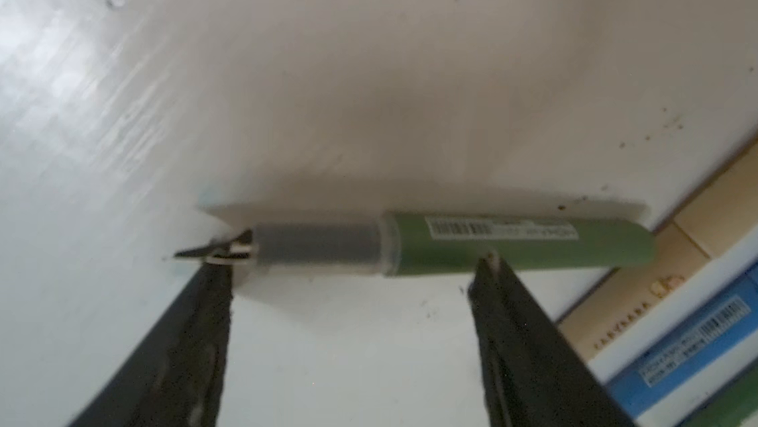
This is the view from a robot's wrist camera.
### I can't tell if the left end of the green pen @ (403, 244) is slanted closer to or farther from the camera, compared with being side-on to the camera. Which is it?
Closer to the camera.

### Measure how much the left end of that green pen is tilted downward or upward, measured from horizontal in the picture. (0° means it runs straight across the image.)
Downward by 1°.

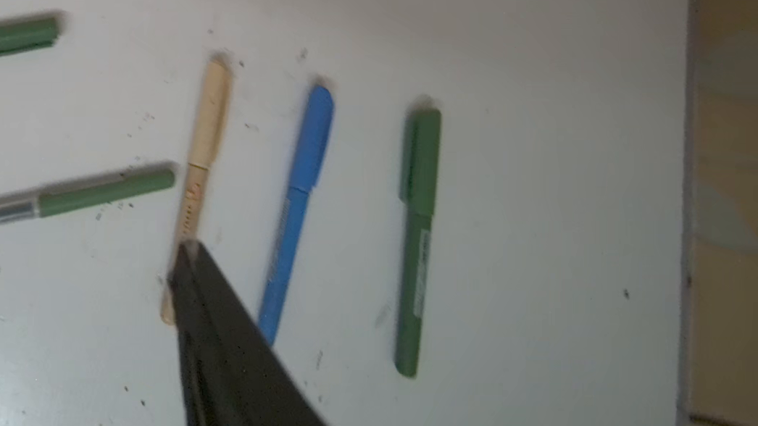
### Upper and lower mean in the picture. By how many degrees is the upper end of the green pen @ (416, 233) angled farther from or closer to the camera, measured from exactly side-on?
Closer to the camera by 4°.

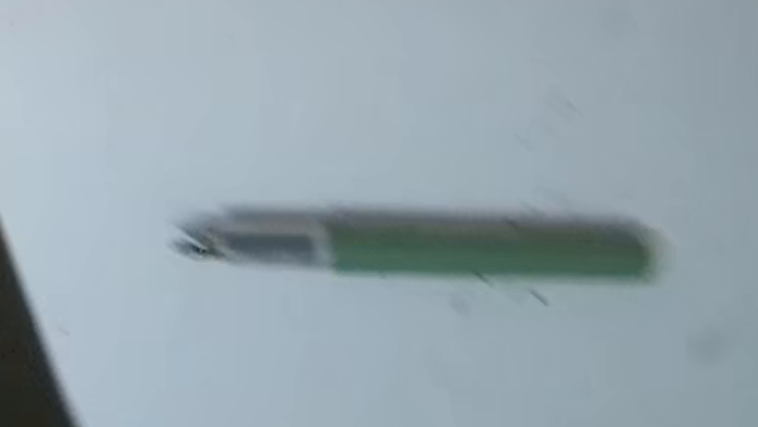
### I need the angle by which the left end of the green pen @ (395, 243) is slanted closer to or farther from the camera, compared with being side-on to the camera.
Closer to the camera by 4°.

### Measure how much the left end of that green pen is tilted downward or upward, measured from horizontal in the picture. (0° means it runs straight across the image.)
Upward by 3°.

